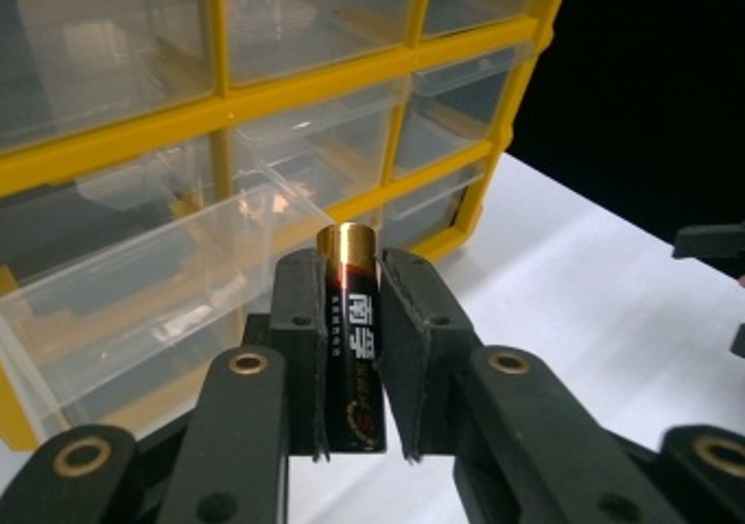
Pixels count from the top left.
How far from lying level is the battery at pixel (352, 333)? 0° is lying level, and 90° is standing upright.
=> 37 degrees
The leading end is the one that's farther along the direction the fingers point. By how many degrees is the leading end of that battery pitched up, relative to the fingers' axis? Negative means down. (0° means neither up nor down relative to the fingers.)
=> 64
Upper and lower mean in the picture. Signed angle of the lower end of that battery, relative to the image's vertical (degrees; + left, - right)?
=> -2
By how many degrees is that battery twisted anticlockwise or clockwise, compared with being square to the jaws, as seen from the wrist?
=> anticlockwise by 2 degrees
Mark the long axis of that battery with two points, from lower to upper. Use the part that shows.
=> (357, 451) and (347, 223)
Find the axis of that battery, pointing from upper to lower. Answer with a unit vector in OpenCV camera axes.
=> (0.05, 0.99, -0.13)
